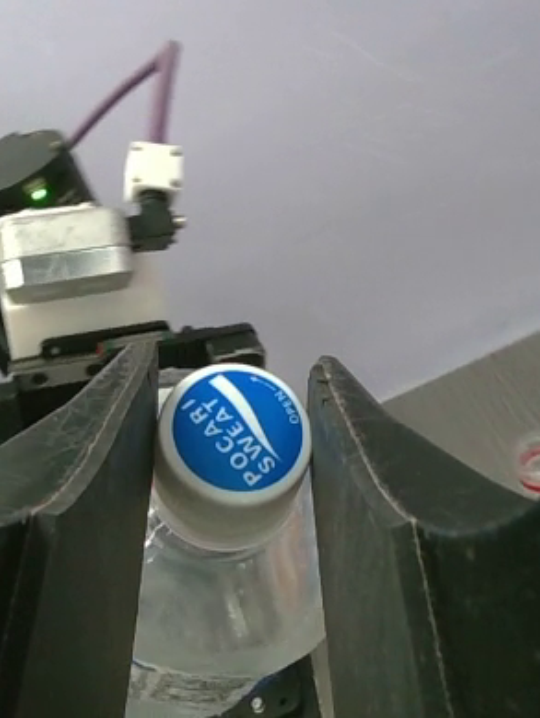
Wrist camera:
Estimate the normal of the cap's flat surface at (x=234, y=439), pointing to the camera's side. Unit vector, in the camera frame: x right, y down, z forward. [0.14, -0.28, -0.95]
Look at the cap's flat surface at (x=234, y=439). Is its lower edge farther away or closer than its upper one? Closer.
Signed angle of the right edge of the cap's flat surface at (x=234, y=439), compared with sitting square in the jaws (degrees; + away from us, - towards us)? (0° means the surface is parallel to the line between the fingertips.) 6
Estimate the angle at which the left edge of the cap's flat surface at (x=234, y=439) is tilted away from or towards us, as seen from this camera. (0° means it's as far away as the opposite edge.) 6° towards.
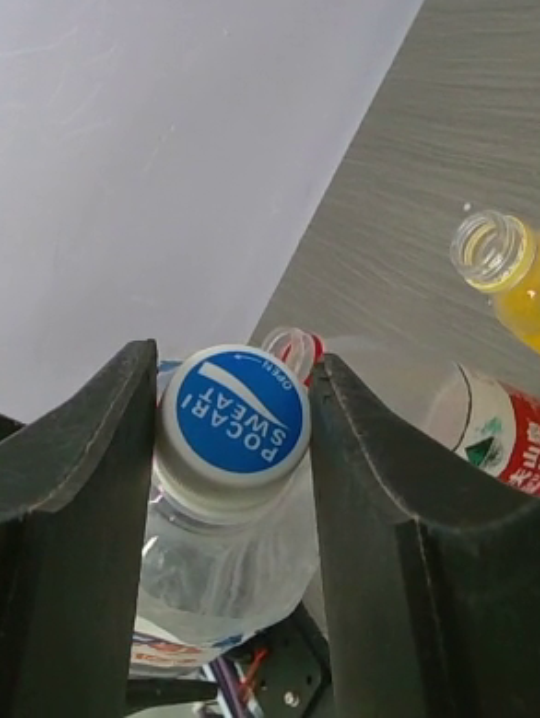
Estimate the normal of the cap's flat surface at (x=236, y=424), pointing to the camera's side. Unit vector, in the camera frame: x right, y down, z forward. [0.24, -0.39, -0.89]
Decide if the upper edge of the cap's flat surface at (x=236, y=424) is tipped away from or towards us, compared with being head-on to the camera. Away.
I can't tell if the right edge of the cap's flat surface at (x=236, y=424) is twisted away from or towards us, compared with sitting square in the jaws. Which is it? Away.
